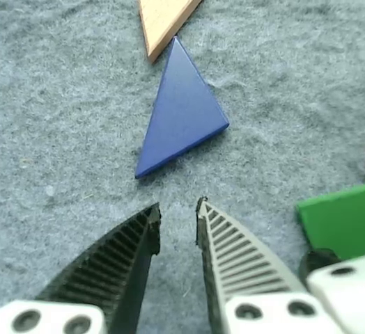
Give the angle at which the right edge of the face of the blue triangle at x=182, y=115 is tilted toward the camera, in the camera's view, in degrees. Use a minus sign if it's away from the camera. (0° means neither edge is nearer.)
3
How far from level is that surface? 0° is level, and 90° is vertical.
2°
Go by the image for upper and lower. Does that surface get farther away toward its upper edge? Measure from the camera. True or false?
True
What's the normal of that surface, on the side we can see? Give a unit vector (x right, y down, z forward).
[-0.05, -0.18, -0.98]
